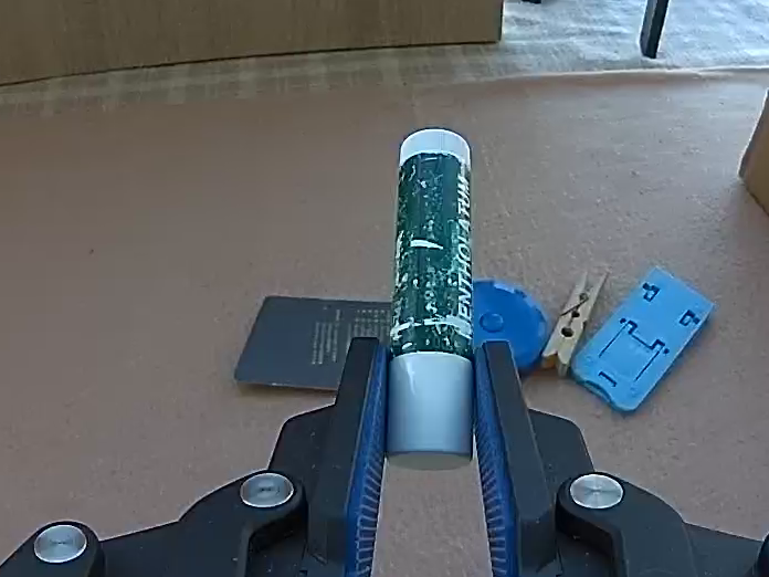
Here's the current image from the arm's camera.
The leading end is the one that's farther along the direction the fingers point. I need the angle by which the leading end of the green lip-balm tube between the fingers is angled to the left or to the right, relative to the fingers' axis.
2° to the right
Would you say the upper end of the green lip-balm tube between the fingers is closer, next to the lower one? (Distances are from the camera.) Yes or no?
no
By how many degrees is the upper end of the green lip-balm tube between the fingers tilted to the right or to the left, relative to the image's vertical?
2° to the right
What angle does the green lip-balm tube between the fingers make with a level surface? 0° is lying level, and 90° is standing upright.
3°
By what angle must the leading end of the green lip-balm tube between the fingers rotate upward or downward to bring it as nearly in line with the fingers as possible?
turn it 30° downward
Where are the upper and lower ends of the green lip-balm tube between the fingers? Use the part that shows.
(439, 129) and (426, 468)
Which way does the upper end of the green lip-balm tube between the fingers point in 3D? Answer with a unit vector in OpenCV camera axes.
(0.08, -0.82, 0.57)
